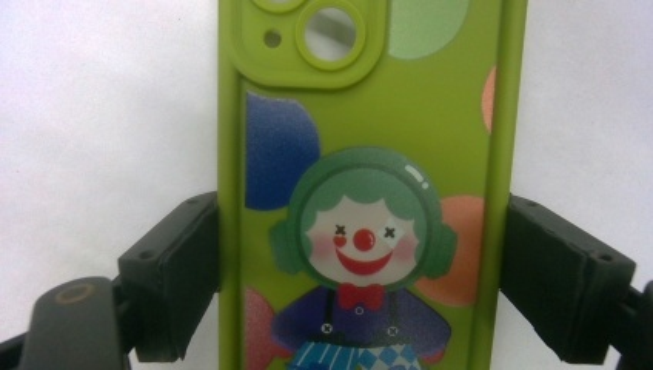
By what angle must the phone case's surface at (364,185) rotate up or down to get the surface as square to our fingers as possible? Turn it down by 11°
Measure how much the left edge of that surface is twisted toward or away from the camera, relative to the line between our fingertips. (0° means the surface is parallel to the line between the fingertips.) Away from the camera by 1°
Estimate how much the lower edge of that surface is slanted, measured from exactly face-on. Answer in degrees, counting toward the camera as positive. -7
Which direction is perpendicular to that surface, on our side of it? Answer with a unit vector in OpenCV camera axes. (-0.01, 0.11, -0.99)
